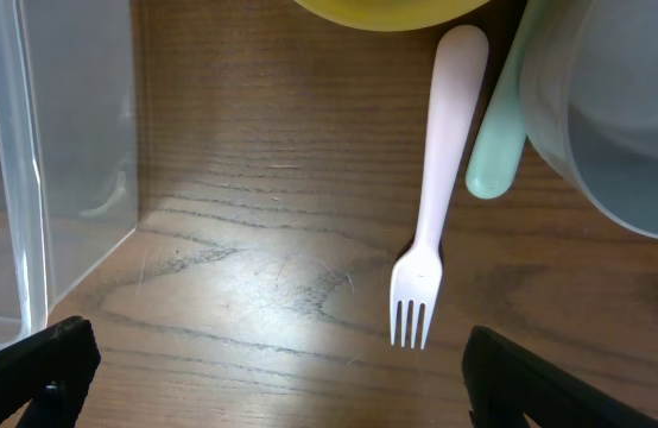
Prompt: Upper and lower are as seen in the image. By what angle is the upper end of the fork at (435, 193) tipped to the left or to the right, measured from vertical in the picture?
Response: Right by 11°.

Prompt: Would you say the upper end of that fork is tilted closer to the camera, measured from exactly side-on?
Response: Yes.

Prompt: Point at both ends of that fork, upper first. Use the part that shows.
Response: (467, 25) and (404, 347)

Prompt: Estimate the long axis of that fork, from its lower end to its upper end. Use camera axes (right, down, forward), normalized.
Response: (0.09, -0.94, -0.33)

